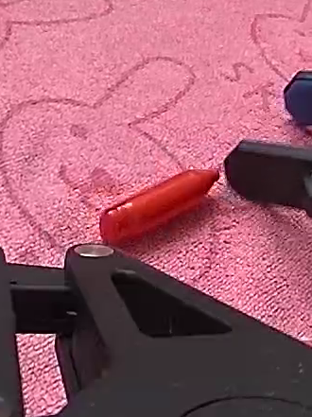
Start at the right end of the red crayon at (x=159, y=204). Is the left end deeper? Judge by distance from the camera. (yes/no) no
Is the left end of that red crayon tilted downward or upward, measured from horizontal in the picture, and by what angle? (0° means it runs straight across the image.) down by 27 deg
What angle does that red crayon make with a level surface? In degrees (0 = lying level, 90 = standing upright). 4 deg
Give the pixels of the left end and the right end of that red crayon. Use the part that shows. (x=100, y=233) and (x=218, y=173)
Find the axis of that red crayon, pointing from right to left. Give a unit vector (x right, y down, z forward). x=-0.73, y=0.34, z=-0.59
